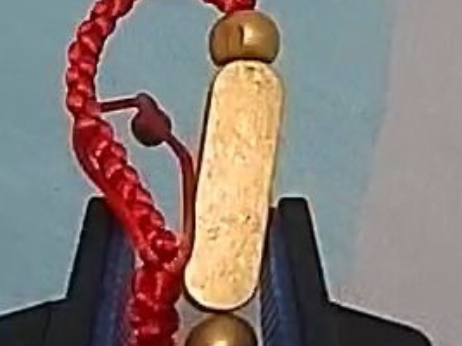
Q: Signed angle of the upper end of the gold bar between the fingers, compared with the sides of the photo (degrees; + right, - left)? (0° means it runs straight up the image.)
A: 7
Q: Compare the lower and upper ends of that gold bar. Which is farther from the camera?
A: Upper
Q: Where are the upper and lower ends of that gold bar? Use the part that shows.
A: column 251, row 61 and column 218, row 313
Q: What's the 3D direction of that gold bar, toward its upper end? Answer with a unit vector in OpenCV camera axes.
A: x=0.12, y=-0.94, z=0.31
